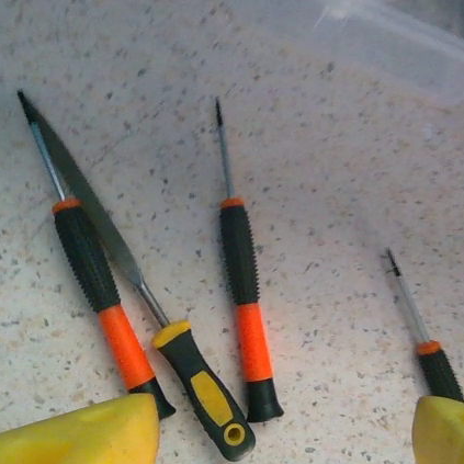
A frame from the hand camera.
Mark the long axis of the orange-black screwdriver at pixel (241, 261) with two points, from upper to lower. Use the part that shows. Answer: (216, 99) and (265, 421)
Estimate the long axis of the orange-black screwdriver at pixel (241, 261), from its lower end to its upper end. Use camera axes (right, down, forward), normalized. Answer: (-0.14, -0.95, 0.27)
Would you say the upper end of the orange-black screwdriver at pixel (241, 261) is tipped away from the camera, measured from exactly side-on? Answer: Yep
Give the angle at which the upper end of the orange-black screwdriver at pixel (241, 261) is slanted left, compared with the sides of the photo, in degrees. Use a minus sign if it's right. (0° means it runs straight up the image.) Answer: 9
